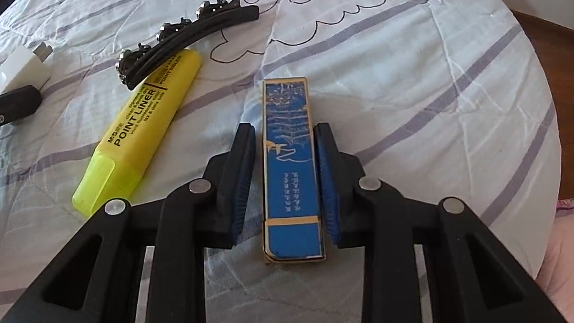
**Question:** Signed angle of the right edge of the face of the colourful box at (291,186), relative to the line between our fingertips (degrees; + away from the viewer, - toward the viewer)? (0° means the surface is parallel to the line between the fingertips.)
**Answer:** -1

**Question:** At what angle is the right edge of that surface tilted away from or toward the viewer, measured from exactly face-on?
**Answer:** 0 degrees.

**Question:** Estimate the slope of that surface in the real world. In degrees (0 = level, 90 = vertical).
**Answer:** 3 degrees.

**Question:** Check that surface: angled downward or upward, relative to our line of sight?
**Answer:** Up.

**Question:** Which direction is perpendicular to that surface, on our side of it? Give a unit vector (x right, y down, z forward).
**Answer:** (-0.01, -0.45, -0.89)

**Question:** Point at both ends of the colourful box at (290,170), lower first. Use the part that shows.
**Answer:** (293,262) and (286,78)

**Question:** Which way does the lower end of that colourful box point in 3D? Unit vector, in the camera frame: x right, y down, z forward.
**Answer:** (0.03, 0.89, -0.45)

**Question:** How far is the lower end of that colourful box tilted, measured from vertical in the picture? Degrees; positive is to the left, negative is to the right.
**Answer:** -2

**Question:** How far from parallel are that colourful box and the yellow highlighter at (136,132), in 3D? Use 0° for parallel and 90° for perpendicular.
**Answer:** 18 degrees.

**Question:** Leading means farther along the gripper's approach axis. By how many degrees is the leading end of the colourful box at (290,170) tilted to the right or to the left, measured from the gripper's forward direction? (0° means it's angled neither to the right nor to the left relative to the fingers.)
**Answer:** Left by 1 degree.

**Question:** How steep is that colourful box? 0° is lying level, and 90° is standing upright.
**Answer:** 3 degrees.

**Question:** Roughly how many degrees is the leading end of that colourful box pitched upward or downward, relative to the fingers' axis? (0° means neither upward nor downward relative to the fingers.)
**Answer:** Up by 28 degrees.

